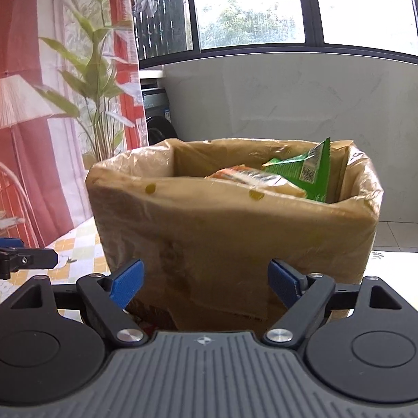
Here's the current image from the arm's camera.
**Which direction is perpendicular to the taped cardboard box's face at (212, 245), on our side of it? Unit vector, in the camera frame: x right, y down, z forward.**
x=-0.43, y=0.43, z=-0.79

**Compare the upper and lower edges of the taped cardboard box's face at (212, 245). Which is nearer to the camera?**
Upper.

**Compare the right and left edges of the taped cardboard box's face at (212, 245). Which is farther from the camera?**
Left.

